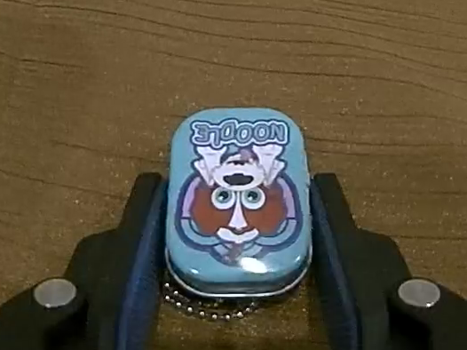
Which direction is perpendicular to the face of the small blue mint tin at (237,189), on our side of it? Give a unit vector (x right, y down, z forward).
[0.00, -0.47, -0.88]
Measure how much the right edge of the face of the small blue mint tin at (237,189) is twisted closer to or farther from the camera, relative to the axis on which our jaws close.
0 deg.
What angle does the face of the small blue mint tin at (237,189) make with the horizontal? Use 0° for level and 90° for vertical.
3 deg.
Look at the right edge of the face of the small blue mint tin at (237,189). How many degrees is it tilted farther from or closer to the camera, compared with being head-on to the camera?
0 deg.
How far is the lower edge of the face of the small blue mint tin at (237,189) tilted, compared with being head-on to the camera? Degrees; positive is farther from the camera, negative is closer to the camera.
-26
